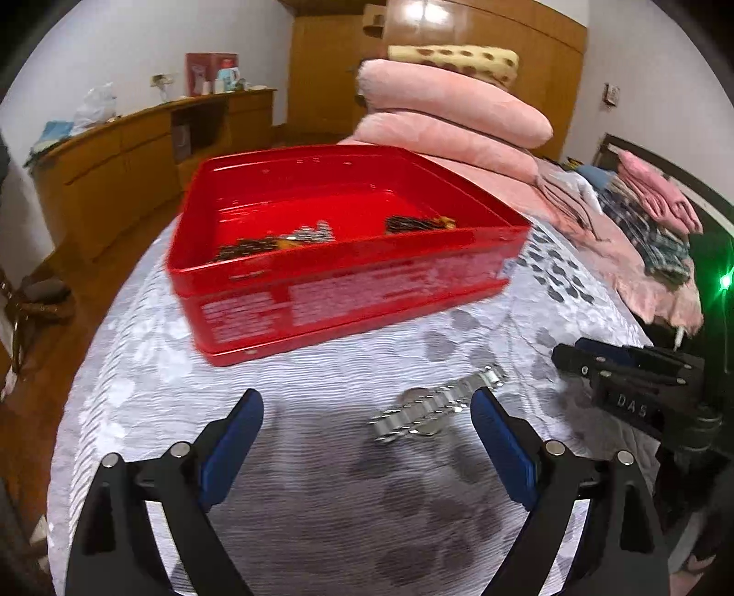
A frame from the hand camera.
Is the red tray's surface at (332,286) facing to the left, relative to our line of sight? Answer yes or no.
No.
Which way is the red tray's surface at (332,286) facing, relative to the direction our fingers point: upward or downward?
Downward.
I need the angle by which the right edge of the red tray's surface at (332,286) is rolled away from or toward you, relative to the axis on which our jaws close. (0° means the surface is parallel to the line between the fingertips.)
24 degrees away from me.
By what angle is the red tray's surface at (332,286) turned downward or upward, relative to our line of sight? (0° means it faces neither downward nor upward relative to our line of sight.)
39 degrees downward.
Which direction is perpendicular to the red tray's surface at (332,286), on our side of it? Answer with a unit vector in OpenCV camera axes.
(0.40, 0.63, -0.66)
